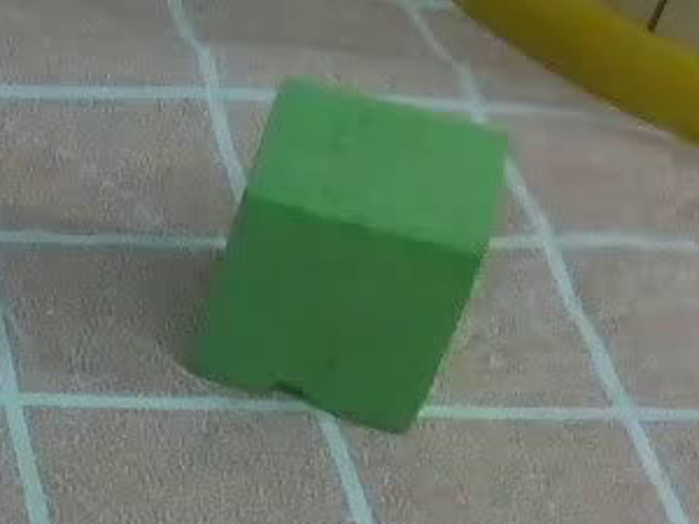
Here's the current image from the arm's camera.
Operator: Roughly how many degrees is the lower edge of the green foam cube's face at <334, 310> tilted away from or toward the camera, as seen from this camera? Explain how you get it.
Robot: Normal (right, down, forward): x=-0.12, y=0.55, z=-0.83
Result: 35 deg away.
